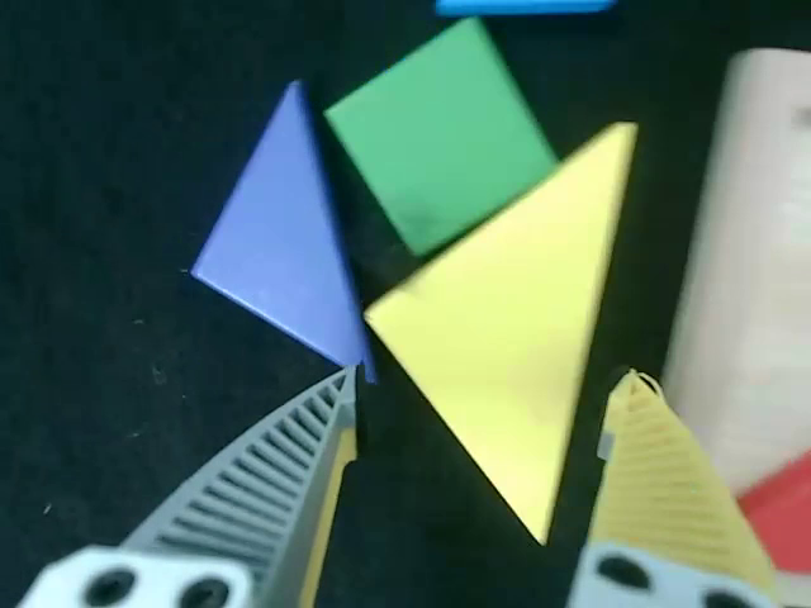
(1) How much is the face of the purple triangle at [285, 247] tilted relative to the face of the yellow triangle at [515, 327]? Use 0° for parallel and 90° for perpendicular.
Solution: 1°
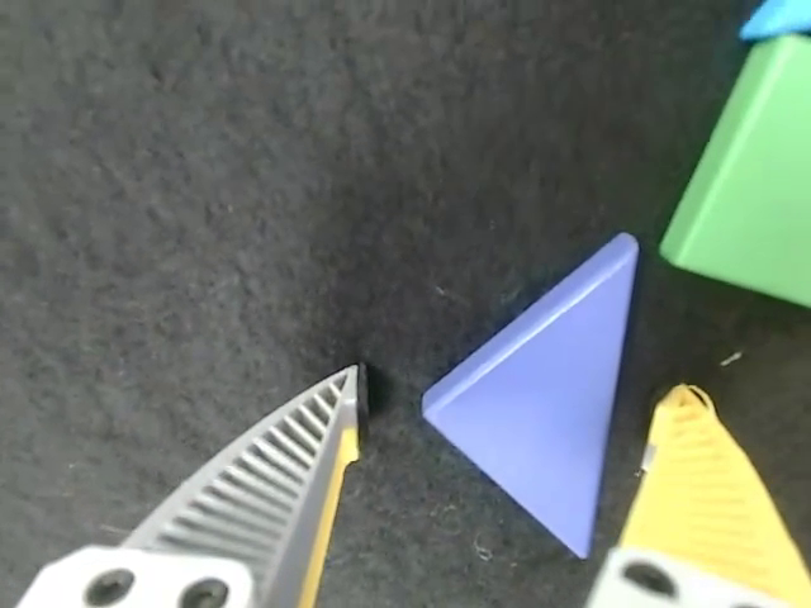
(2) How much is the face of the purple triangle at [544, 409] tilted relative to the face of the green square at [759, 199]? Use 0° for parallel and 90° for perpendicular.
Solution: 2°
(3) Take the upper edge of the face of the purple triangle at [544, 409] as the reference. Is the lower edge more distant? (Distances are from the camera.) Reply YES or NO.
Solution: YES
